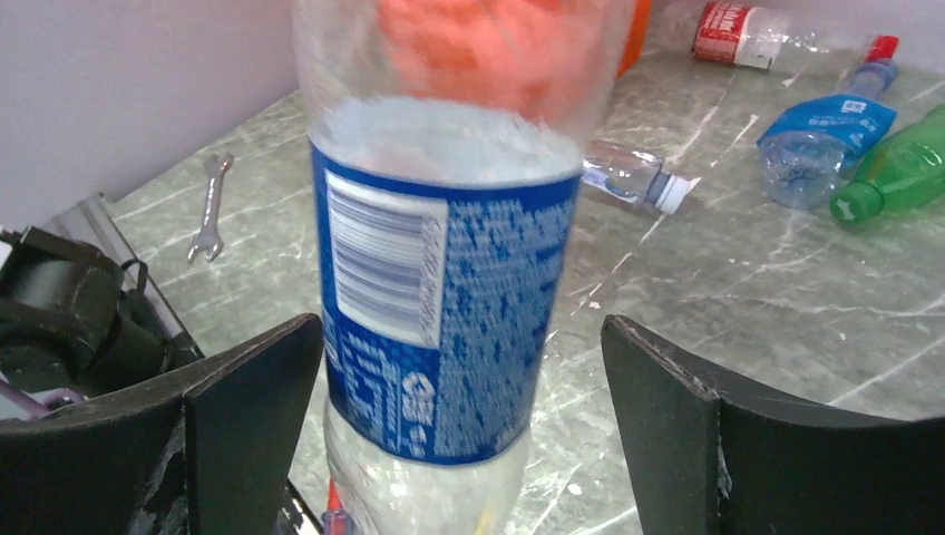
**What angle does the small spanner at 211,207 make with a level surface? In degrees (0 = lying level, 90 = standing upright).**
1°

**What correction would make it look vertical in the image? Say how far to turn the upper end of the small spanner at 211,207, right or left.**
turn it left by 7°

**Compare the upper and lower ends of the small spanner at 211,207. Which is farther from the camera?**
the upper end

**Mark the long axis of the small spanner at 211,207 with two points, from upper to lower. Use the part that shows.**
219,151 and 204,264

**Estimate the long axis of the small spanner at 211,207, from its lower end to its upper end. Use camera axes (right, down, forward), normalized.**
[-0.25, -0.75, 0.61]

